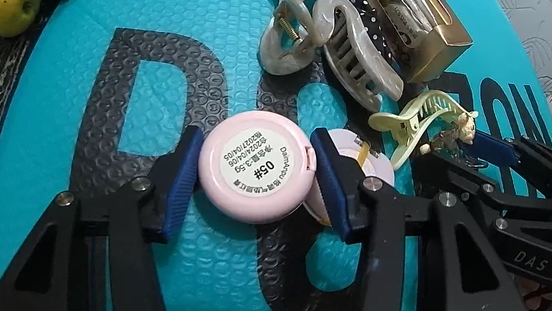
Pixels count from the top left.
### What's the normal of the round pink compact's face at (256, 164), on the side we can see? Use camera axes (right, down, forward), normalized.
x=0.04, y=-0.30, z=-0.95

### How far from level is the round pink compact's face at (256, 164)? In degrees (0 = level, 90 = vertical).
12°

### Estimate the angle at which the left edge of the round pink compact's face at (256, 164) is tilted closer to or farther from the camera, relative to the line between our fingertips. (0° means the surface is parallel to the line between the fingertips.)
Farther by 3°

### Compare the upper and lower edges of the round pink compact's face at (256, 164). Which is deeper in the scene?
Upper

